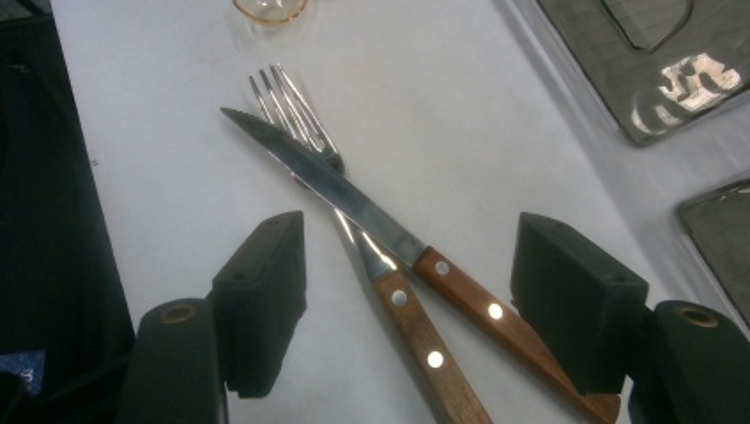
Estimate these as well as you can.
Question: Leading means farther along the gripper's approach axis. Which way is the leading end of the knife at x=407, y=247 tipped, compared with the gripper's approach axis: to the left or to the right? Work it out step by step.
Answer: Ends: left x=227, y=101; right x=617, y=418
Axis, right to left (right, down, forward): (-0.77, -0.62, 0.14)
Fingers: (-0.01, -0.31, 0.95)
Result: To the left.

